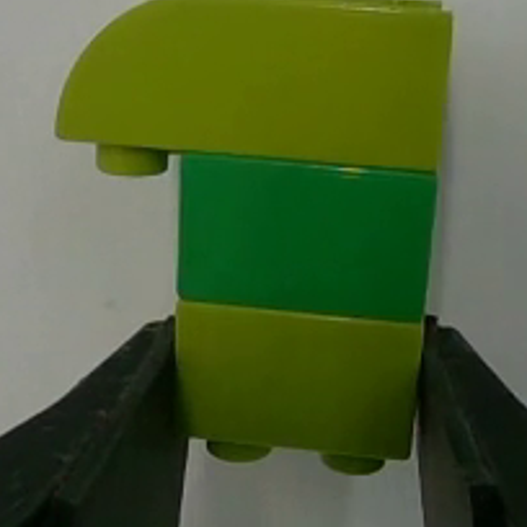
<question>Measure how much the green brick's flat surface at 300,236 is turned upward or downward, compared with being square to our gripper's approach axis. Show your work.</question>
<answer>Normal (right, down, forward): (-0.15, 0.27, -0.95)
Fingers: (0.04, -0.79, 0.62)
Result: 36 deg upward.</answer>
